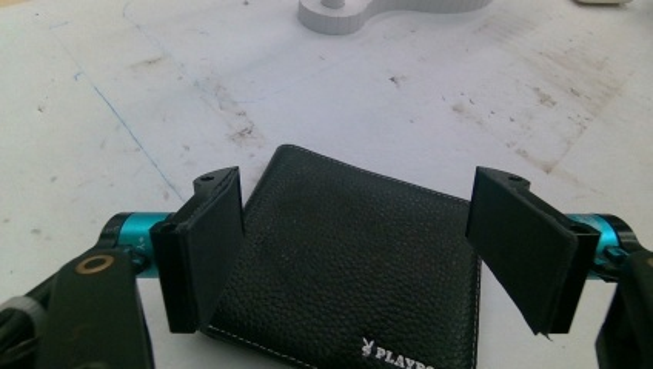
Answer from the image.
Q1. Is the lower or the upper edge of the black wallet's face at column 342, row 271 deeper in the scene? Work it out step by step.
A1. Normal (right, down, forward): [0.07, -0.59, -0.80]
Result: the upper edge

